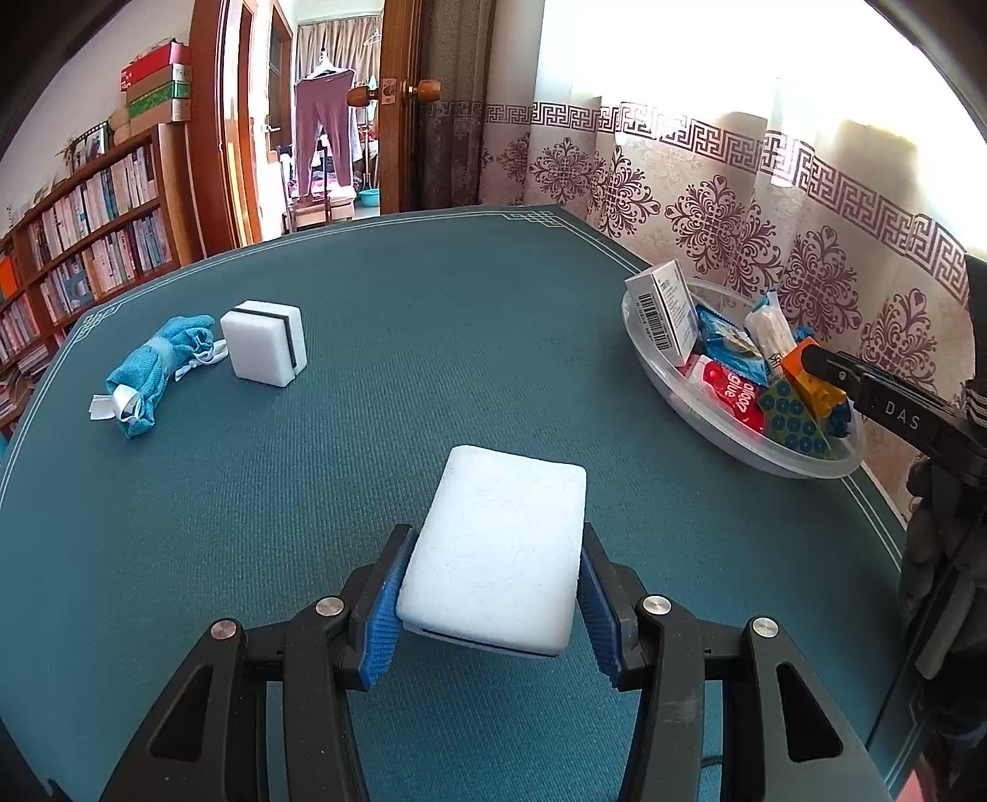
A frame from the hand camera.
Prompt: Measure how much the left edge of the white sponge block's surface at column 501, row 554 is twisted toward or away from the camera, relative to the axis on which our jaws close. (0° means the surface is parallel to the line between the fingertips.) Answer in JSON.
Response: {"direction": "toward", "degrees": 5}

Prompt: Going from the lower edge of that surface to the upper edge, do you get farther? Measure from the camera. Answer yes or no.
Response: Yes.

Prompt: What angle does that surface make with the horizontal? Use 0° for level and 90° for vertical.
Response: 3 degrees.

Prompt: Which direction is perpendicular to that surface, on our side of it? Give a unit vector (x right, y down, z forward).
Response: [0.10, -0.69, -0.72]

